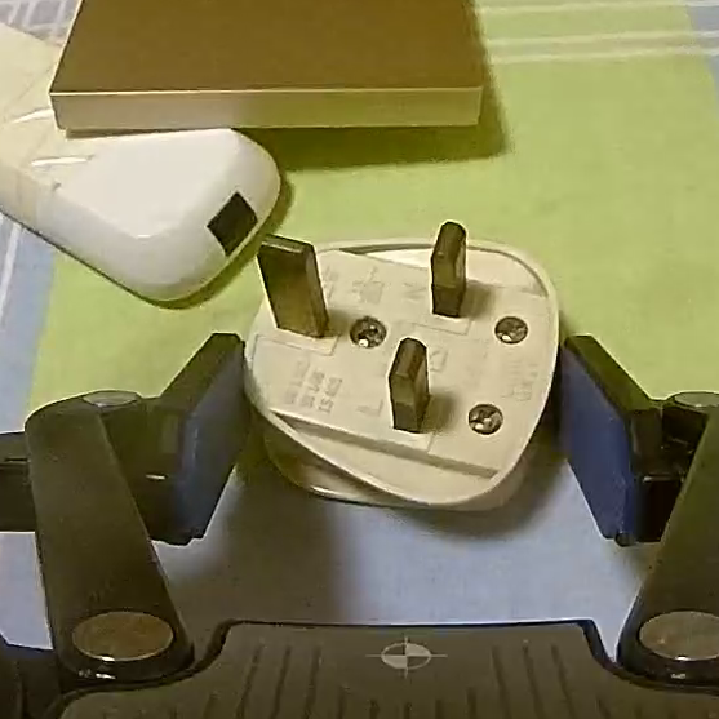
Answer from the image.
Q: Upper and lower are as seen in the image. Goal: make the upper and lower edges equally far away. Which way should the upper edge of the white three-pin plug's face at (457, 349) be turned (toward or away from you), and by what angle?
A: turn it 33 deg toward me
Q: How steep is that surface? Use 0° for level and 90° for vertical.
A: 5 deg
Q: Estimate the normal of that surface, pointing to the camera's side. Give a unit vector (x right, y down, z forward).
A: x=-0.07, y=-0.53, z=-0.85
